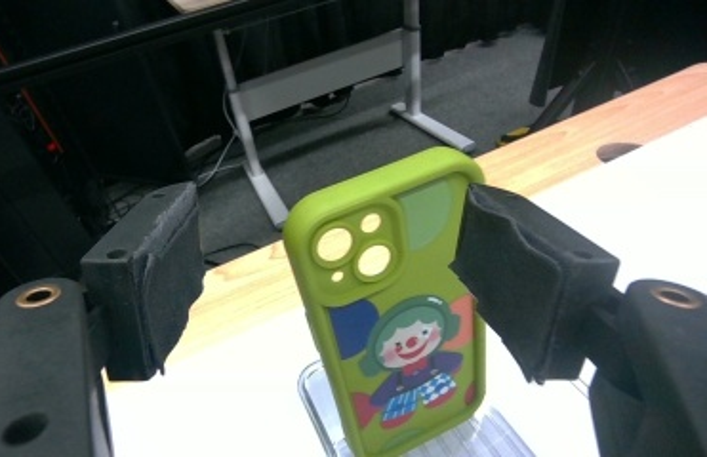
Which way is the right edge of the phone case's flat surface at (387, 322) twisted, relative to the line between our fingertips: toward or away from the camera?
away
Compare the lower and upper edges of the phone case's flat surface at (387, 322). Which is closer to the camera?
upper
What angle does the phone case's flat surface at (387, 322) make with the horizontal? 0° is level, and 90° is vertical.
82 degrees
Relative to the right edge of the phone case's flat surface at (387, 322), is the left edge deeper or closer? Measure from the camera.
closer
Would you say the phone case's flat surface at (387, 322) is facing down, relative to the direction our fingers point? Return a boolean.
true
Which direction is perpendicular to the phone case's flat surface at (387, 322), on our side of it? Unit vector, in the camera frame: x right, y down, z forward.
[0.42, 0.43, -0.80]
